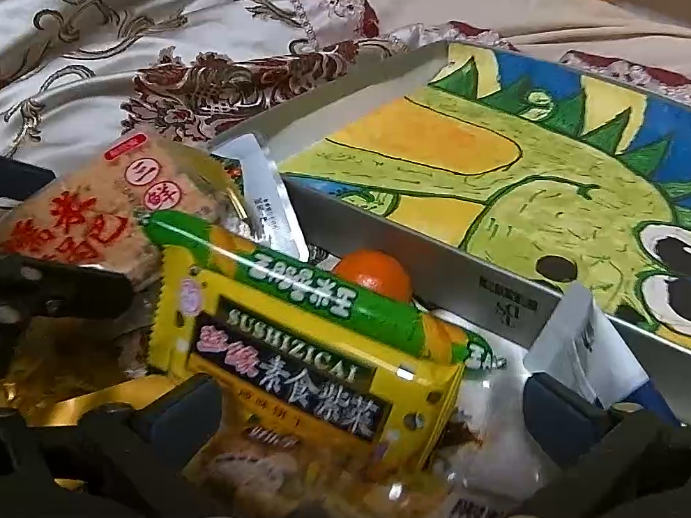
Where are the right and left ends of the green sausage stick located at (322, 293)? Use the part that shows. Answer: (500, 366) and (146, 214)
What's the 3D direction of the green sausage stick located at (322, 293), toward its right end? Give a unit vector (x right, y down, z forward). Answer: [0.91, 0.38, -0.16]
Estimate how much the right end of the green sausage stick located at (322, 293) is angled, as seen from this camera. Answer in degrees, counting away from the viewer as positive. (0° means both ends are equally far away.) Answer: -11
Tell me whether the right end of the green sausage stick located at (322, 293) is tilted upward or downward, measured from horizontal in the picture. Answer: Downward.
